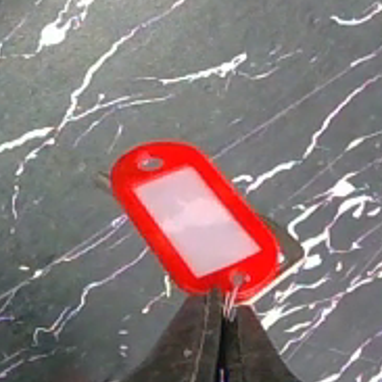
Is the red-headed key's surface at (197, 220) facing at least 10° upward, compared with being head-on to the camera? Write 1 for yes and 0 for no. 1
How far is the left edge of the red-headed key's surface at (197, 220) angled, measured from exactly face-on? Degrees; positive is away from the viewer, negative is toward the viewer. 6
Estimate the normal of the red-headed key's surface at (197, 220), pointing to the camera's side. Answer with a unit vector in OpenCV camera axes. x=-0.09, y=-0.57, z=-0.82
